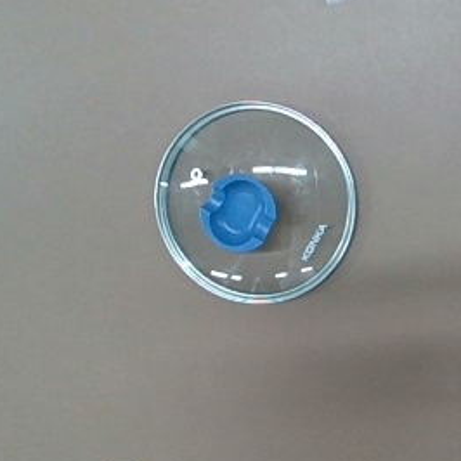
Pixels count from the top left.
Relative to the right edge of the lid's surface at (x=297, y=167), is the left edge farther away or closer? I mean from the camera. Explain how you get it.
Normal (right, down, forward): [-0.29, 0.18, -0.94]
Result: Farther away.
